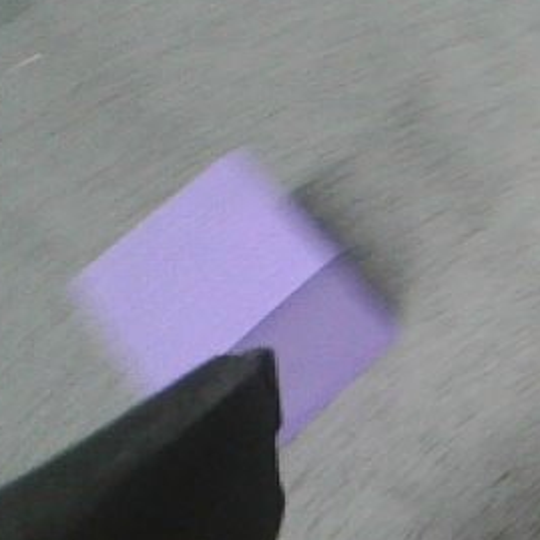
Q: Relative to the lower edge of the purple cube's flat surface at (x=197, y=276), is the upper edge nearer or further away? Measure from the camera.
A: Further away
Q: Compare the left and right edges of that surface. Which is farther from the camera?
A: The left edge
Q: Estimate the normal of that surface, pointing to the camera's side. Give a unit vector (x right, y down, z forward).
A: [-0.47, -0.44, -0.76]
